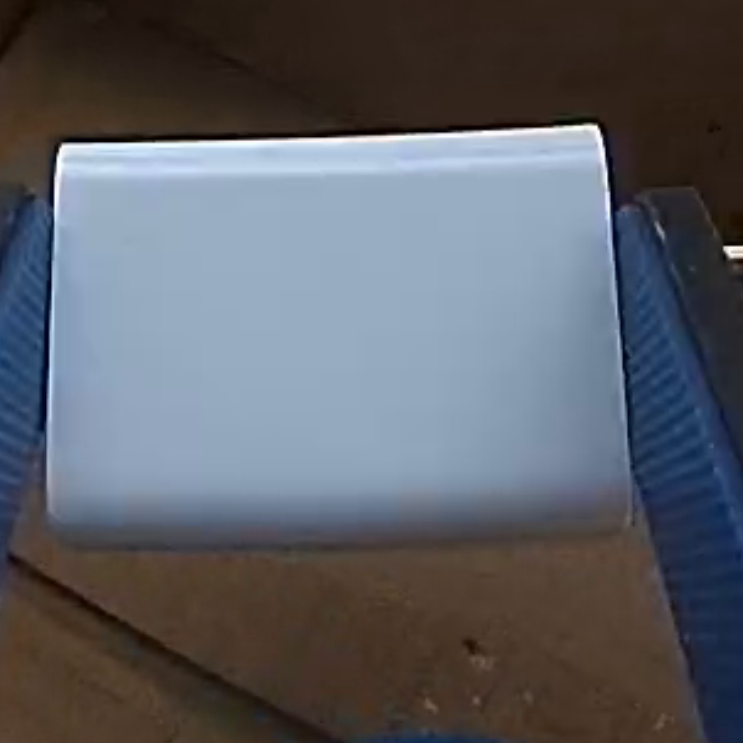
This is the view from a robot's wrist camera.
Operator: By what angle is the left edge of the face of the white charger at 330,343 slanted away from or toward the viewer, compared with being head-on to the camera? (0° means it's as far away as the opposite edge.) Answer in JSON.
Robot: {"direction": "away", "degrees": 1}
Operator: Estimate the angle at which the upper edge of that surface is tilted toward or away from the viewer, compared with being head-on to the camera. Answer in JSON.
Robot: {"direction": "away", "degrees": 7}
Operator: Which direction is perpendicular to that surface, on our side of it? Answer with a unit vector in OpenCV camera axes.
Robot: x=0.00, y=-0.09, z=-1.00
